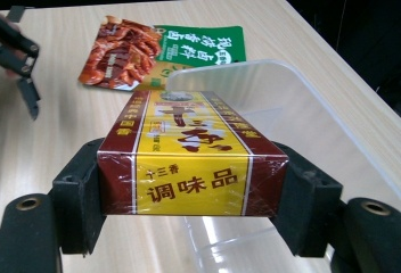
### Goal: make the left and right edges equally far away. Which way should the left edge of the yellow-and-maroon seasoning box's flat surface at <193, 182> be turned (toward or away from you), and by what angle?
turn it 8° away from me

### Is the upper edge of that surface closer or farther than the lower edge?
closer

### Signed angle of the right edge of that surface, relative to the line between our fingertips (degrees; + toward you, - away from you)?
0

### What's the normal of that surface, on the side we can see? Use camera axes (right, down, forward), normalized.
[0.16, 0.28, -0.94]

